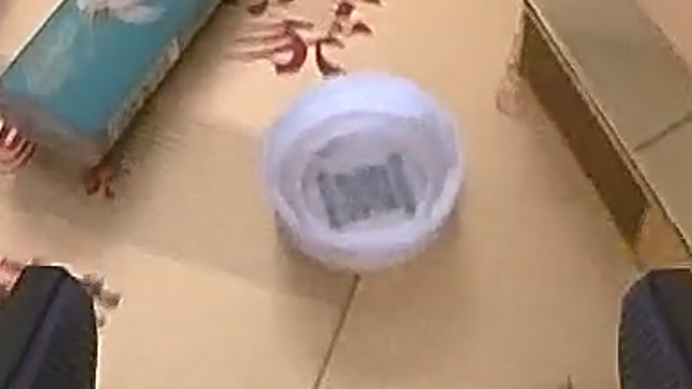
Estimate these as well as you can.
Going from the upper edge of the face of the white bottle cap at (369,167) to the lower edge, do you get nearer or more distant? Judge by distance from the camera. nearer
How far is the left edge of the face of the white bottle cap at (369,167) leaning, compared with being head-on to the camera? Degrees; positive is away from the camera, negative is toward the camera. 7
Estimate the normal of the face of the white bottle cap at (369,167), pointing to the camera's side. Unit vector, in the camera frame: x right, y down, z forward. x=-0.13, y=-0.26, z=-0.96
